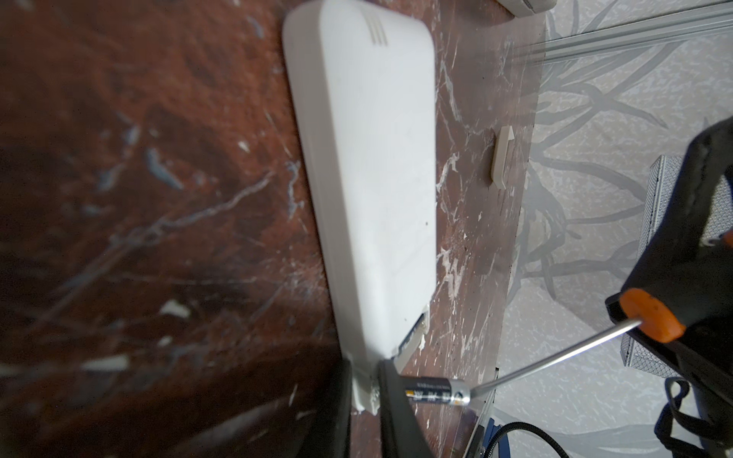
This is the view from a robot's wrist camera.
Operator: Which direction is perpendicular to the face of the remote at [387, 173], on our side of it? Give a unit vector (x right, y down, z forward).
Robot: (0.76, 0.17, -0.62)
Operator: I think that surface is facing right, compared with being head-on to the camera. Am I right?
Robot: Yes
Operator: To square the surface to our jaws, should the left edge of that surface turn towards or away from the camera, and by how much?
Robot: Turn it away from the camera by 49°
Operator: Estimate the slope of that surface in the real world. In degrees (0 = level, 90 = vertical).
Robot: 4°
